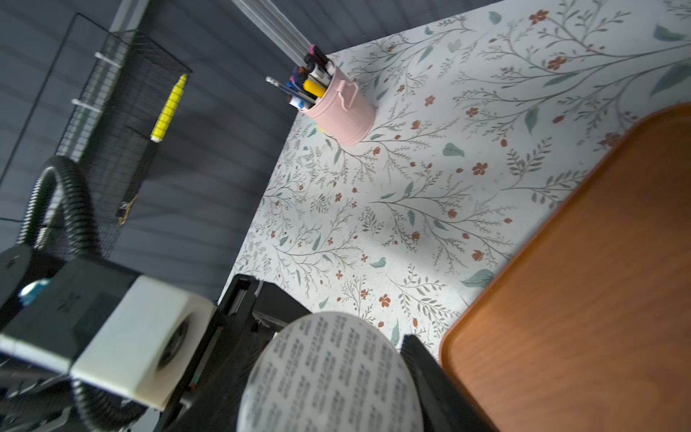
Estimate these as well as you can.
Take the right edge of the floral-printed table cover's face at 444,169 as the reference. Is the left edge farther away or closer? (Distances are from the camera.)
Farther away.
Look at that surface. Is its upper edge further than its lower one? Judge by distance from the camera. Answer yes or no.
Yes.
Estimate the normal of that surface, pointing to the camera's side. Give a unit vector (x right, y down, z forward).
x=-0.65, y=-0.29, z=-0.70
